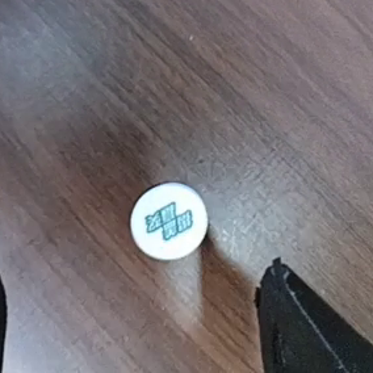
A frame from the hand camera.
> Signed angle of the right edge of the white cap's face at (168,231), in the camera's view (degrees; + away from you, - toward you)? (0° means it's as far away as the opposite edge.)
3
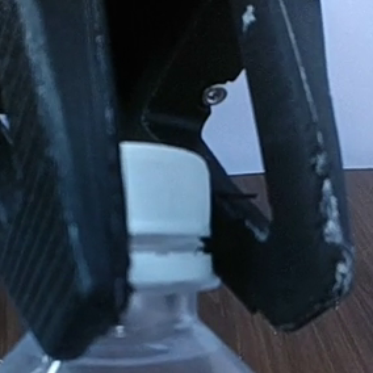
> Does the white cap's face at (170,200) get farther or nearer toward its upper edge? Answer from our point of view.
farther
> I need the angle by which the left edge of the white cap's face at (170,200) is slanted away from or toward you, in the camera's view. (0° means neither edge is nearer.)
30° toward
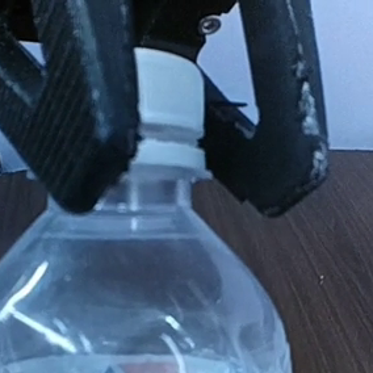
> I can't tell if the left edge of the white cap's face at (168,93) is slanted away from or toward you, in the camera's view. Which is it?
toward
